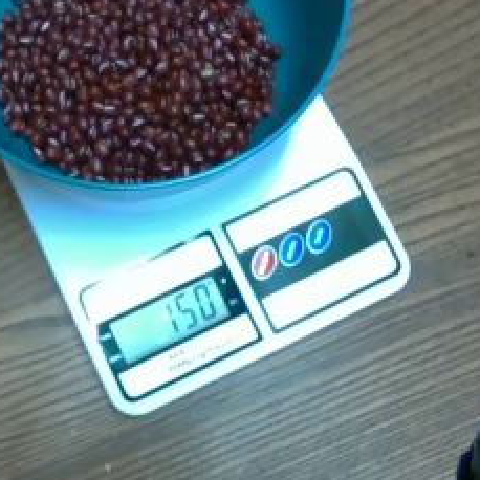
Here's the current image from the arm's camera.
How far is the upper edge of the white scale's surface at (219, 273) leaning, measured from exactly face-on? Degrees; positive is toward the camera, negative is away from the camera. -5
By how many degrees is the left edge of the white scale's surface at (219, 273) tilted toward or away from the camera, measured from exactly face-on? 6 deg toward
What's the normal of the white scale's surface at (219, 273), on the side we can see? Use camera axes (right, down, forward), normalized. x=0.14, y=-0.14, z=-0.98
